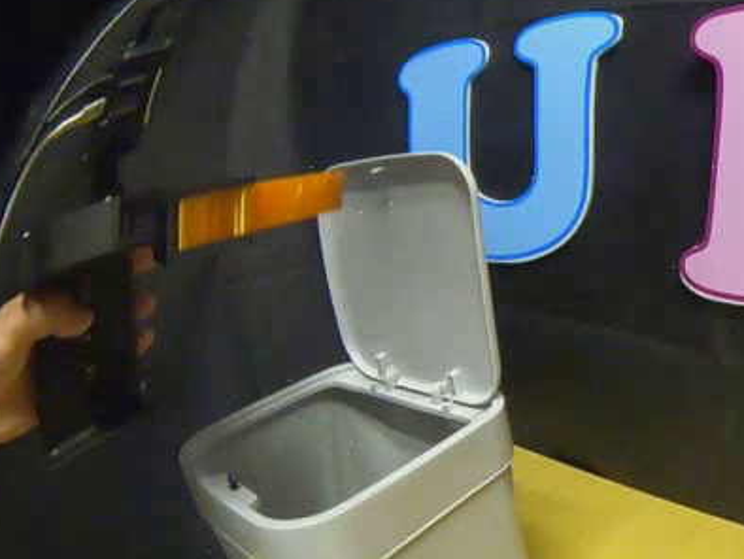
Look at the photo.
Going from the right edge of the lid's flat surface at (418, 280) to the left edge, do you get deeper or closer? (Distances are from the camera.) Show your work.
Normal (right, down, forward): (-0.77, 0.29, -0.57)
Result: Deeper
